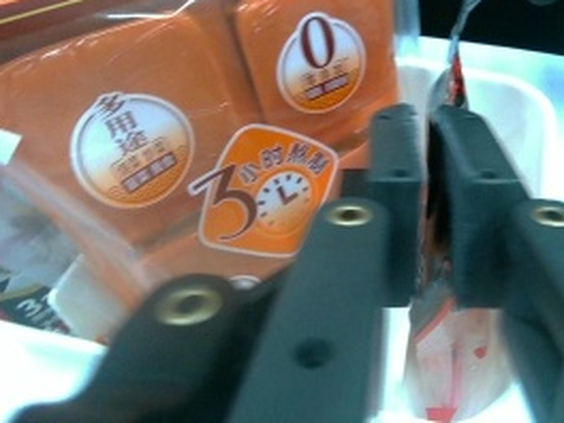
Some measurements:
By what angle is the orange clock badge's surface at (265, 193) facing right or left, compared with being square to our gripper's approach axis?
Right by 37 deg
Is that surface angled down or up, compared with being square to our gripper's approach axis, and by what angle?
Down by 8 deg
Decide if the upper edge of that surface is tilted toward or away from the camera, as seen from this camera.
Toward the camera
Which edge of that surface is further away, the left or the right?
The right edge
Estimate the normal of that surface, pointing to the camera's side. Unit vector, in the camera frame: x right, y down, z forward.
x=0.43, y=0.42, z=-0.80
